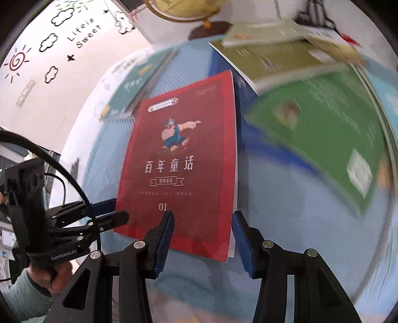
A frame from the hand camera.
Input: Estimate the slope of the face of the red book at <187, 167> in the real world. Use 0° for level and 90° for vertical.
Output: 2°.
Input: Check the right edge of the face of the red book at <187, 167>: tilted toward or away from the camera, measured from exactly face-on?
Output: Toward the camera.
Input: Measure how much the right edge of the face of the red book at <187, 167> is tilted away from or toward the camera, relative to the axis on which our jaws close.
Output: 25° toward the camera.
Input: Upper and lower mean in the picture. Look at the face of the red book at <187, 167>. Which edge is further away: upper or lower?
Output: The upper edge.
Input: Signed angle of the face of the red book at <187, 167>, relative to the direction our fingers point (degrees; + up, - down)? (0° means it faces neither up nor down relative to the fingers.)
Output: 32
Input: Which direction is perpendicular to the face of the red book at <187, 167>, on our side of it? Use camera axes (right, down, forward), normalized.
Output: (-0.42, -0.34, -0.84)
